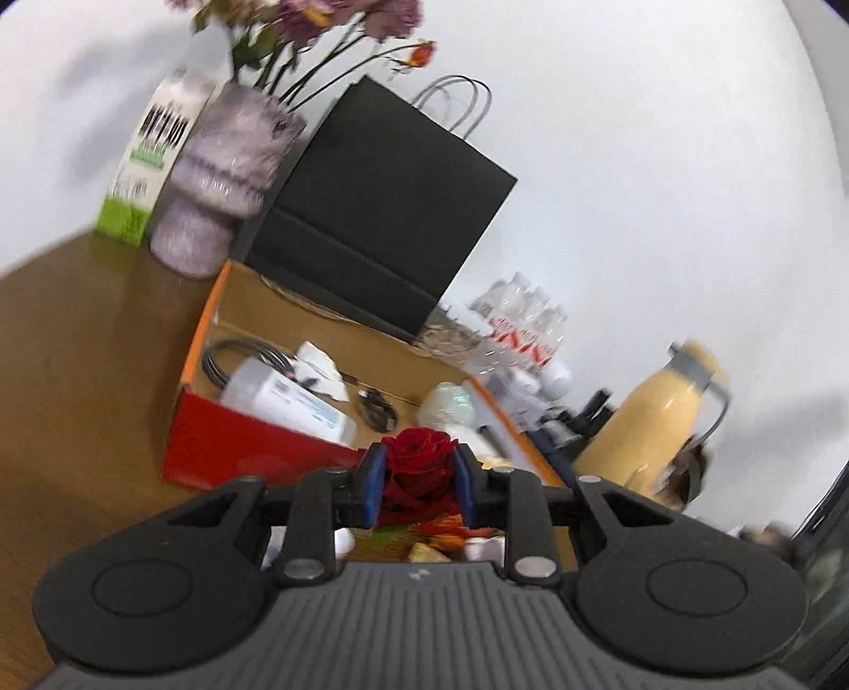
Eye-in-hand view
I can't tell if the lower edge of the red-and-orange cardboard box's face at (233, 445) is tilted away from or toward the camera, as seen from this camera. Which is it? away from the camera
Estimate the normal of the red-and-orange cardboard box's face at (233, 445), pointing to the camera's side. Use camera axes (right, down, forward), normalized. [0.29, 0.48, -0.83]
